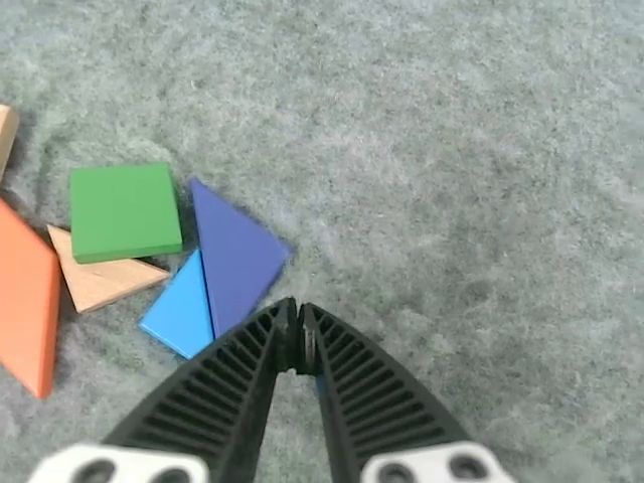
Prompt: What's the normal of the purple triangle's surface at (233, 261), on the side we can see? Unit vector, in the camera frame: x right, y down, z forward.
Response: [0.18, -0.25, -0.95]

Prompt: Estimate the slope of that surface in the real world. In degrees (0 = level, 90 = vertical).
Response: 1 deg

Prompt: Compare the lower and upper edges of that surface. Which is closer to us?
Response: the lower edge

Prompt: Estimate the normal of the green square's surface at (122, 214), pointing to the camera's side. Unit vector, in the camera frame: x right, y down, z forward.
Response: [0.19, -0.36, -0.91]

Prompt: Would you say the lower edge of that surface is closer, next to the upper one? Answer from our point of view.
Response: yes

